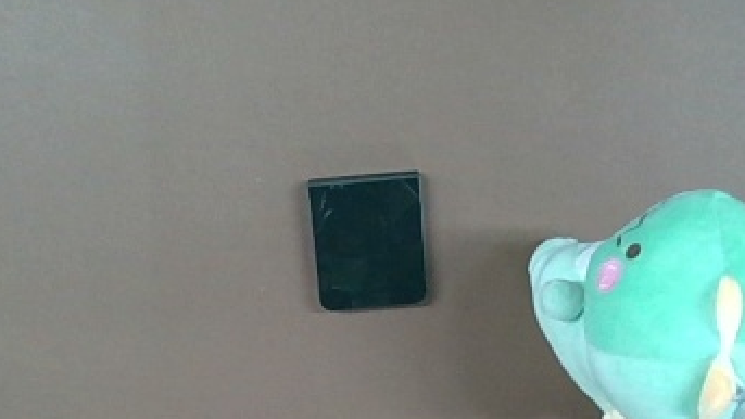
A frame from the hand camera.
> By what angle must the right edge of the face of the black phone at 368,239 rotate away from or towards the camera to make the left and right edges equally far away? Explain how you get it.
Normal (right, down, forward): (-0.02, 0.06, -1.00)
Result: turn it 1 deg away from the camera
